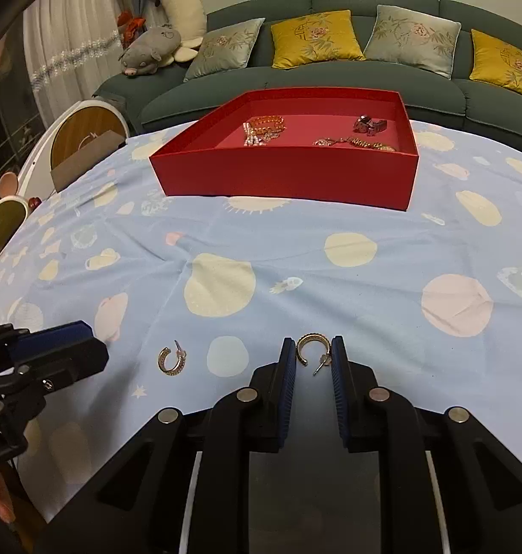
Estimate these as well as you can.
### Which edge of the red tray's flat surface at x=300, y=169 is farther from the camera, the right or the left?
The left edge

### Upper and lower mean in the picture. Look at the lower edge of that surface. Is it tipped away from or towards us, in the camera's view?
Away from us

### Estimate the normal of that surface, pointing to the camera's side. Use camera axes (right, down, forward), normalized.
(-0.33, 0.79, -0.52)

